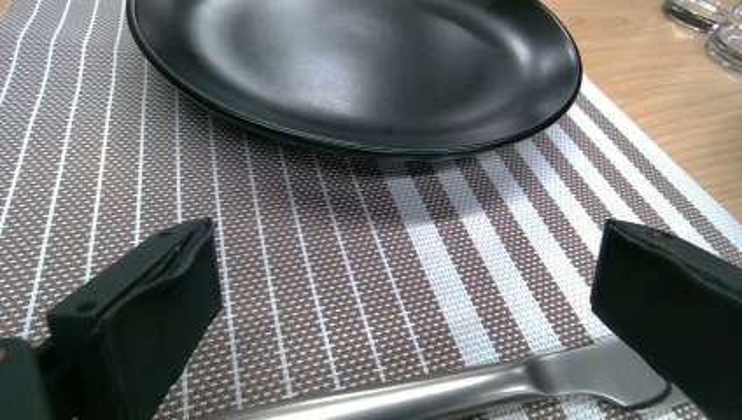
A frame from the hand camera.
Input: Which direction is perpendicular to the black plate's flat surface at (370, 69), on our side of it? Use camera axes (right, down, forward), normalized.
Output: [0.10, -0.61, -0.79]
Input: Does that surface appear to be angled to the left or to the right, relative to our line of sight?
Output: Right.
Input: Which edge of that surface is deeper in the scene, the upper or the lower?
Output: Upper.
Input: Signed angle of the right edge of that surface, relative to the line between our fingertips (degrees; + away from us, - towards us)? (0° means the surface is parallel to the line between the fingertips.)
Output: 5
